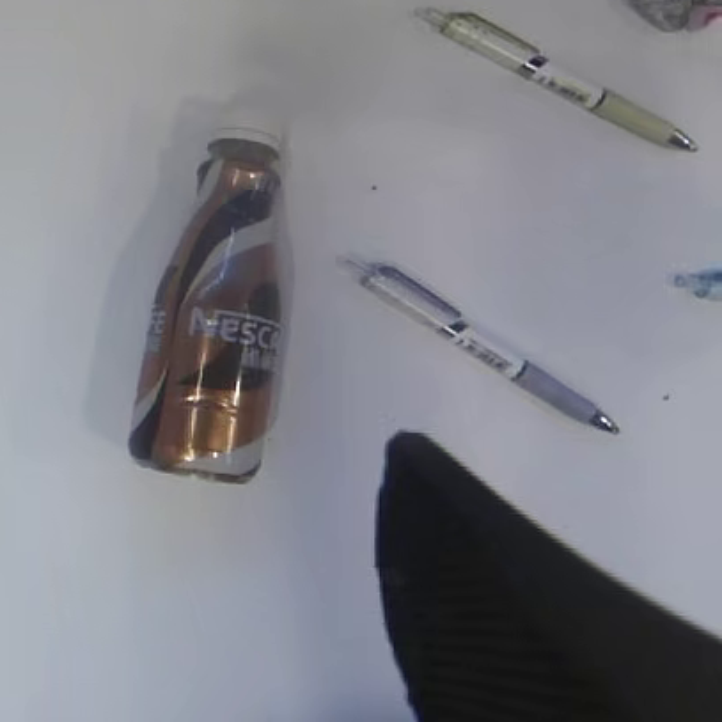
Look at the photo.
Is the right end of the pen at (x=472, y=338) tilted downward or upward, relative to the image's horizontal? Down.
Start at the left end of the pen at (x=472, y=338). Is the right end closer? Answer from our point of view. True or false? False.
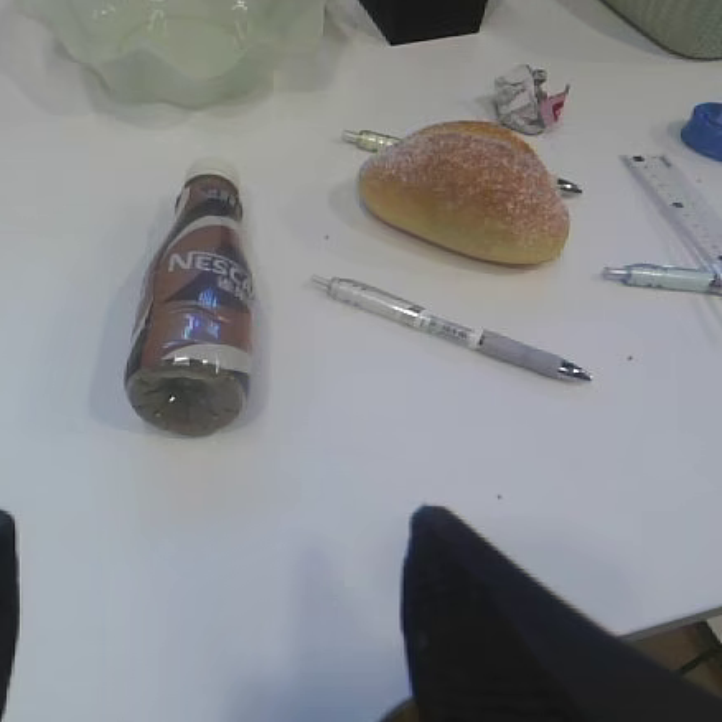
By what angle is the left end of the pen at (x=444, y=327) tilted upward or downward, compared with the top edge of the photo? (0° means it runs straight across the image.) Up by 20 degrees.
